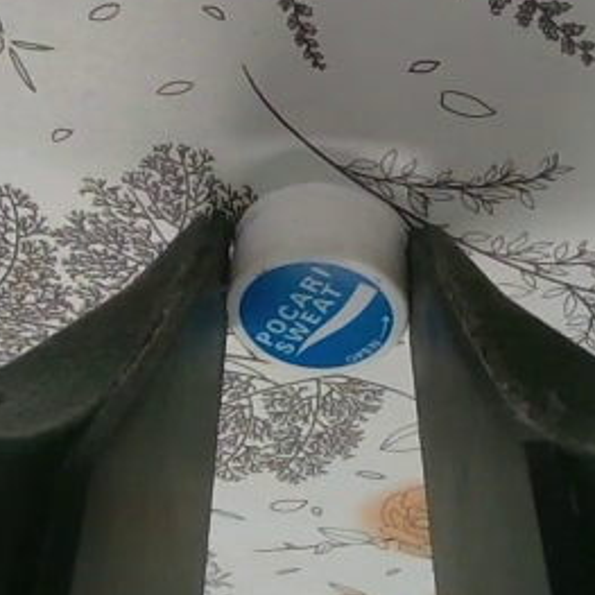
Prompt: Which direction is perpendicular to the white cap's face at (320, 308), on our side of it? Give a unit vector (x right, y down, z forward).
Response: [-0.07, 0.72, -0.69]

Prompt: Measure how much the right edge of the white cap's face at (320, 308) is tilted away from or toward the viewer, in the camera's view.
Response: toward the viewer by 4 deg

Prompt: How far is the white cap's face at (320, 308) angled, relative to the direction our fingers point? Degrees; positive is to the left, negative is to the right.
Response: 2

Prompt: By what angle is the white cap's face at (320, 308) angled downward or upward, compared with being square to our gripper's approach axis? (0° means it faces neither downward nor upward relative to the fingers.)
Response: upward by 14 deg

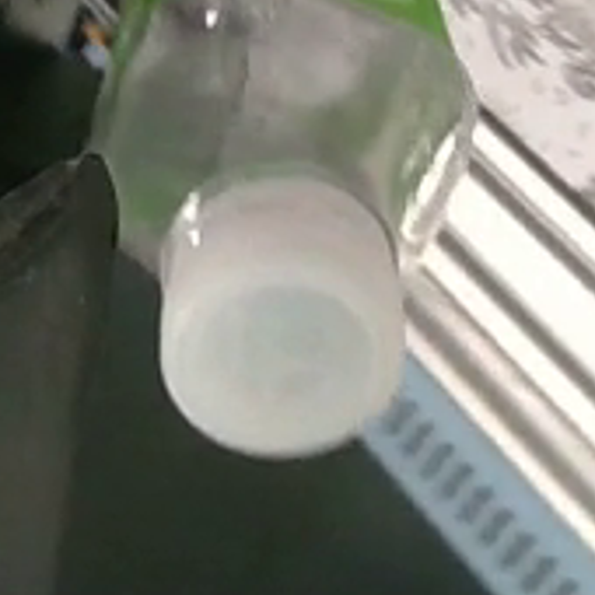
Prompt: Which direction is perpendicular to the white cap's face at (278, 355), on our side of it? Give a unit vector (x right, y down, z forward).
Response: [-0.01, 0.47, -0.88]

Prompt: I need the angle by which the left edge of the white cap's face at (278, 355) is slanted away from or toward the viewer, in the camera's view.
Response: away from the viewer by 1 deg

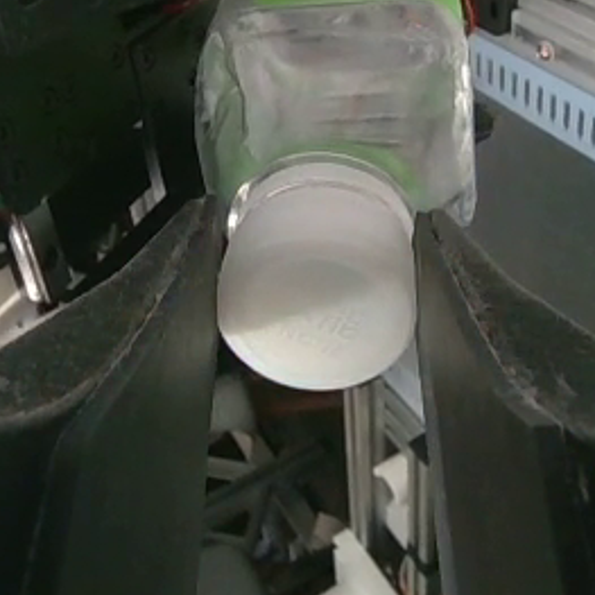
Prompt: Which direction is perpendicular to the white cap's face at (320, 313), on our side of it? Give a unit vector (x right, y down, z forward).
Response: [-0.13, 0.56, -0.81]

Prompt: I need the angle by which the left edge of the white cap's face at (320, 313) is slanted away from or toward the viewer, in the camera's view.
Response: away from the viewer by 8 deg

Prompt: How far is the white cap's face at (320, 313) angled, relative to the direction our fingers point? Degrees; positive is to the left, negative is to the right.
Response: 6

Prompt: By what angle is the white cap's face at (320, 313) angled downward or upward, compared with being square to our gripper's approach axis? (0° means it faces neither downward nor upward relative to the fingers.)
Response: upward by 27 deg

